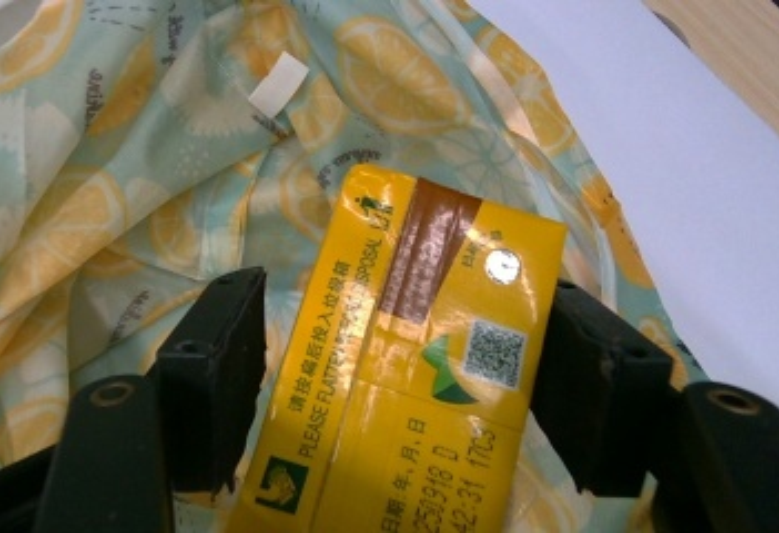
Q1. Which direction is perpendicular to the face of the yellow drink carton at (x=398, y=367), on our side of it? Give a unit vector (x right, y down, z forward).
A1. x=0.15, y=-0.23, z=-0.96

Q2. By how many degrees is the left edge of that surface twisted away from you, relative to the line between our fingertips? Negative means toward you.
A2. -3

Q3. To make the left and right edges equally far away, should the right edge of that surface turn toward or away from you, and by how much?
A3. Turn it 10° toward me.

